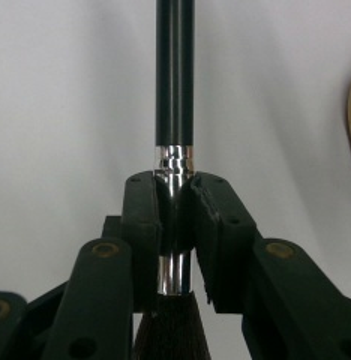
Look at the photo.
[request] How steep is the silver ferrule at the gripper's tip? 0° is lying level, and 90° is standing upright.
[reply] 0°.
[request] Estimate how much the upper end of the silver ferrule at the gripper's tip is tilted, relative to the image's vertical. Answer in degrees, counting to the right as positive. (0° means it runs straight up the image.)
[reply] -2
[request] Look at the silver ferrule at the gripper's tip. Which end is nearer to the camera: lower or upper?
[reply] The upper end.
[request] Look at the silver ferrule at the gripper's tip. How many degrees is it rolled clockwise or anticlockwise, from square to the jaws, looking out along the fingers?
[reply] 3° anticlockwise.
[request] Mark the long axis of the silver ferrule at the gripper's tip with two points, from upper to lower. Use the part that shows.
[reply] x=170, y=146 and x=176, y=294
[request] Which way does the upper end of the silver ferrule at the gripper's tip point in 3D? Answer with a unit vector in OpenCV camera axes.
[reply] (-0.04, -1.00, -0.08)
